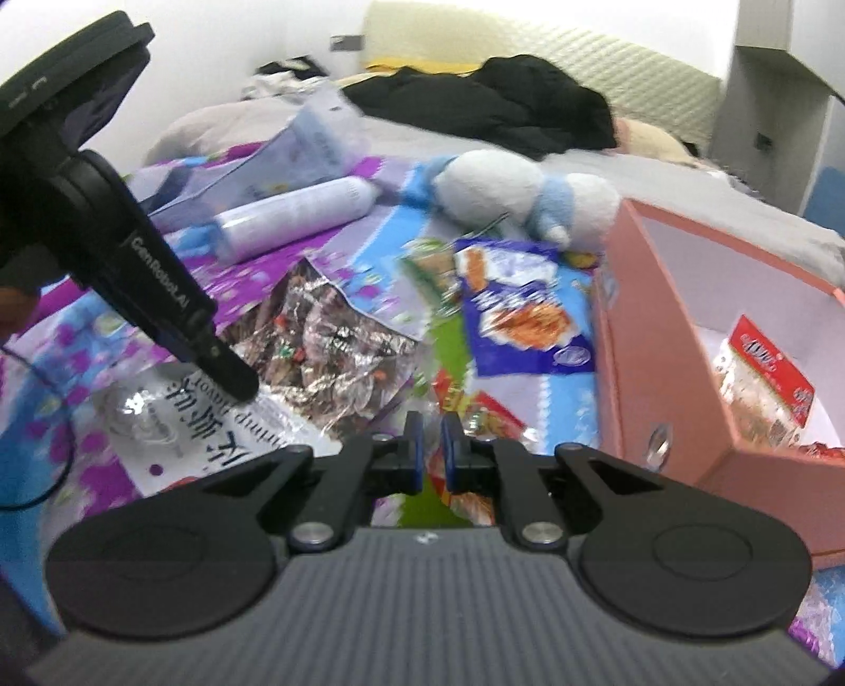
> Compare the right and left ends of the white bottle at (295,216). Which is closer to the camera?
left
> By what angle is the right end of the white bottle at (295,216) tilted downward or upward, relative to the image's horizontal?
up by 19°
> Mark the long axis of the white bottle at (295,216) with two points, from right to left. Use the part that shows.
(379,190) and (213,246)
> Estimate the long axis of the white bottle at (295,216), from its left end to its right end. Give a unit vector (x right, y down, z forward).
(0.65, -0.45, 0.61)
